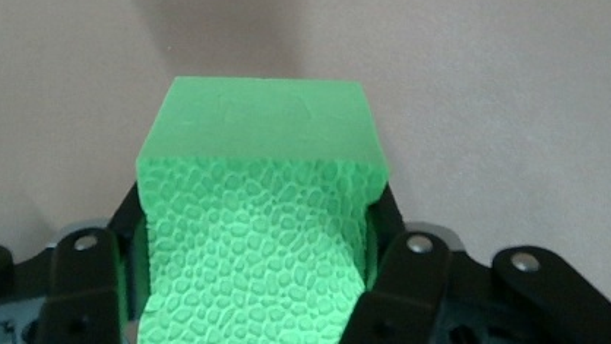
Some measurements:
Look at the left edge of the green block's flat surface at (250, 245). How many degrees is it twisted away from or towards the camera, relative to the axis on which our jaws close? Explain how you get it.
Normal (right, down, forward): x=0.02, y=0.40, z=-0.92
Line between the fingertips: x=1.00, y=-0.02, z=0.00
Result: 1 degree towards.
